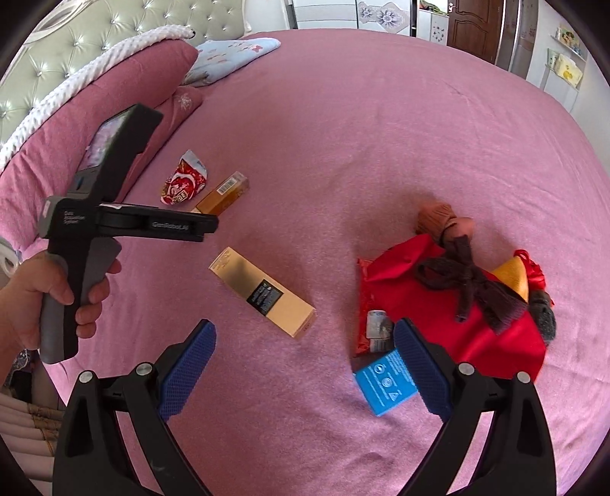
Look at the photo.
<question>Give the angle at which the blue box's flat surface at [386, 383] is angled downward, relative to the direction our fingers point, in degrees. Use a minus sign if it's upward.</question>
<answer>-42</answer>
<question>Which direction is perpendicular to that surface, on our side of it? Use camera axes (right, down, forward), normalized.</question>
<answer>[-0.18, -0.48, -0.86]</answer>
